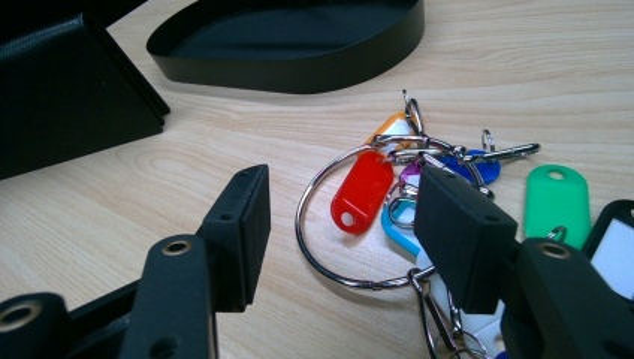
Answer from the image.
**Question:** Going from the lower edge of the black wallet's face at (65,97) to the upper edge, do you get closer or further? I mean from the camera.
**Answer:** Closer.

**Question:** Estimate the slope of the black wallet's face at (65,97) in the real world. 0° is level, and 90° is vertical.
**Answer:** 85 degrees.

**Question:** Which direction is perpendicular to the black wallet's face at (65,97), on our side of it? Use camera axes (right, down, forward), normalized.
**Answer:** (0.12, 0.66, -0.74)

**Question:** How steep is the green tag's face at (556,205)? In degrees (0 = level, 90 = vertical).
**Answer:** 4 degrees.

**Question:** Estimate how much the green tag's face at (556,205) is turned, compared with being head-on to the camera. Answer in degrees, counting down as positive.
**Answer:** -40

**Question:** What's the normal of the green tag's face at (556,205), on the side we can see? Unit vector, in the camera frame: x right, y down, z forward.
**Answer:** (-0.28, -0.68, -0.68)

